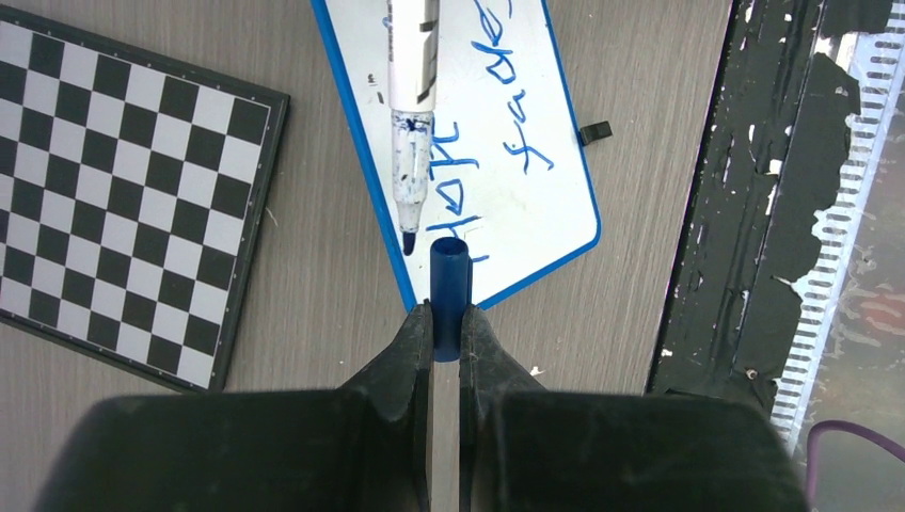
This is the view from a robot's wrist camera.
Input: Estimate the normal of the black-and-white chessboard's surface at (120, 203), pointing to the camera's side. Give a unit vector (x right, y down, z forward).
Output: [-0.15, 0.15, -0.98]
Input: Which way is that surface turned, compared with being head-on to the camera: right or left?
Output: Left.
